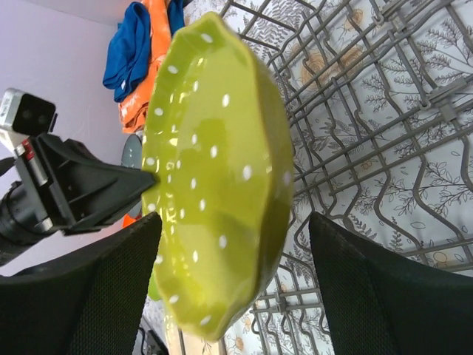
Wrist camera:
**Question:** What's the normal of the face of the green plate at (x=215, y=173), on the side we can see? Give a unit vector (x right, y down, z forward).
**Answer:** [-0.88, -0.01, -0.48]

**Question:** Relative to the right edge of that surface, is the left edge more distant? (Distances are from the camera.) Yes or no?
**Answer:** Yes.

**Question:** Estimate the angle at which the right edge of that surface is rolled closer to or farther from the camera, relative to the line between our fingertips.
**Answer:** 61° closer.

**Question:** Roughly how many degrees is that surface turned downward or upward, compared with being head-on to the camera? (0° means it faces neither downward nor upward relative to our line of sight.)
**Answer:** 2° up.

